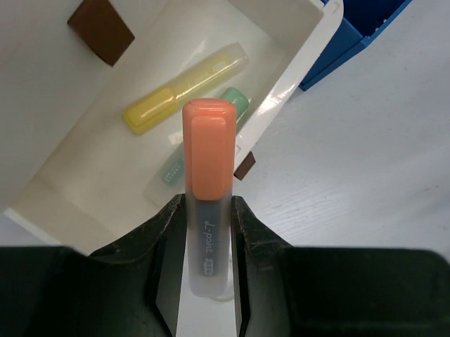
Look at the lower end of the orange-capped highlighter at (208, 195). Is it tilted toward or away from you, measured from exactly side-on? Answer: away
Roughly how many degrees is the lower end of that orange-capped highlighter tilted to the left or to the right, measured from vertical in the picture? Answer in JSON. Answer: {"direction": "left", "degrees": 1}
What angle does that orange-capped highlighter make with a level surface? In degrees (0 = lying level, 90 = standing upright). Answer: 28 degrees
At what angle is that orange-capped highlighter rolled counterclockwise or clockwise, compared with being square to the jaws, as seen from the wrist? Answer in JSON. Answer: {"direction": "CW", "degrees": 2}
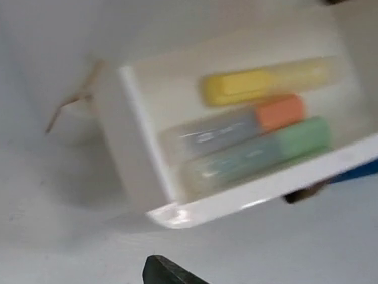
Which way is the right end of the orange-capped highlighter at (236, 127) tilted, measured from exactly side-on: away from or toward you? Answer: away
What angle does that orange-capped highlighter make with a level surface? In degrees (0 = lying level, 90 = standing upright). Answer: 2 degrees
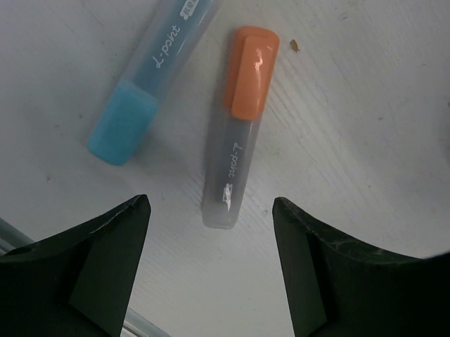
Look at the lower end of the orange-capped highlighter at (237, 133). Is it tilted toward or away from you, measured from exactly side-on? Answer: away
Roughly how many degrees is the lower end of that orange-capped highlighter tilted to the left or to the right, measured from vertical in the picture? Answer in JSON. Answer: {"direction": "left", "degrees": 12}
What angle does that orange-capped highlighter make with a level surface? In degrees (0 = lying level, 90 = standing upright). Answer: 5 degrees
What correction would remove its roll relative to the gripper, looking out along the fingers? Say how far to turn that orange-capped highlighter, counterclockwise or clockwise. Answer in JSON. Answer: {"turn": "CCW", "degrees": 11}
